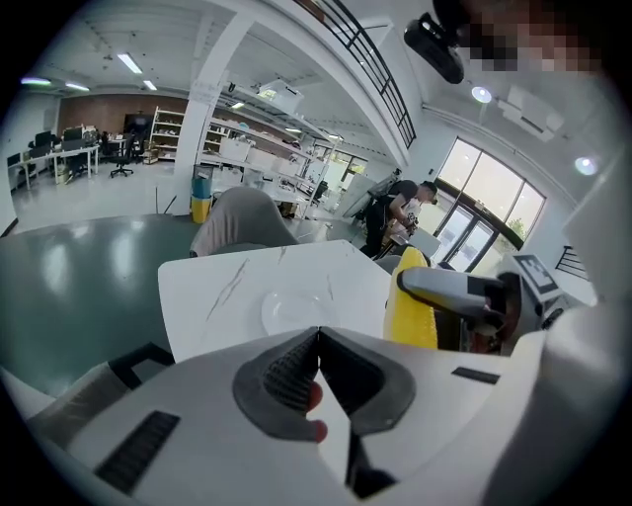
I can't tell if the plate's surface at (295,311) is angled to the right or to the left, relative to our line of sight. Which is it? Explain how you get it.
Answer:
Normal (right, down, forward): x=0.41, y=-0.79, z=-0.45
Result: To the right
